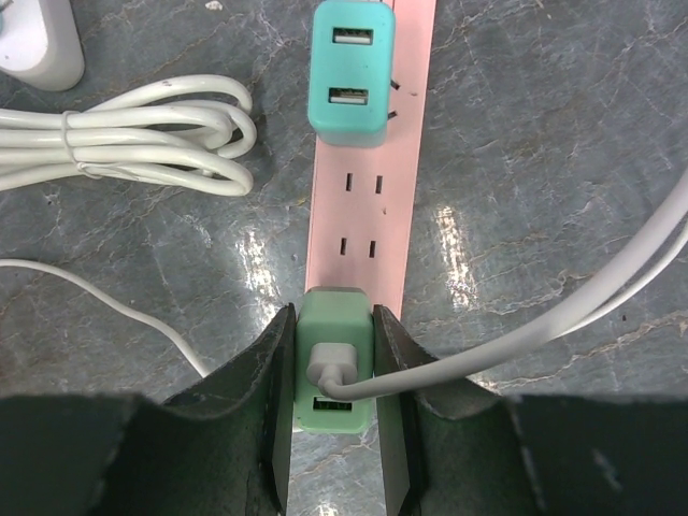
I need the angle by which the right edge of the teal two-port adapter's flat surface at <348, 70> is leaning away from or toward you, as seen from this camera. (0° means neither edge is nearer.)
Toward me by 4°
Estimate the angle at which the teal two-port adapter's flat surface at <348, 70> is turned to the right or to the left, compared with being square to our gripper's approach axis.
To the left by 6°
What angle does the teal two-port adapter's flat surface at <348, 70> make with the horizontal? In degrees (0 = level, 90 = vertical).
0°
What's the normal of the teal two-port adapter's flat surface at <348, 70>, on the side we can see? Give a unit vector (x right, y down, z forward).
x=-0.07, y=0.15, z=-0.99
